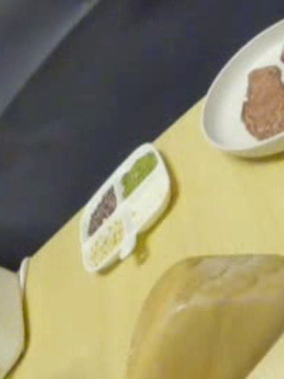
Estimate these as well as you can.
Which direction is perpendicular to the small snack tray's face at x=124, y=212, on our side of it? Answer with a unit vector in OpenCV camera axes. [-0.76, -0.47, -0.44]
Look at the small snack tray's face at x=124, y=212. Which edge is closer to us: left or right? the right edge
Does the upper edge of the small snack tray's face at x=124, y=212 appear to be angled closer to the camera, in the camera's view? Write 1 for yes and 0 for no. 0
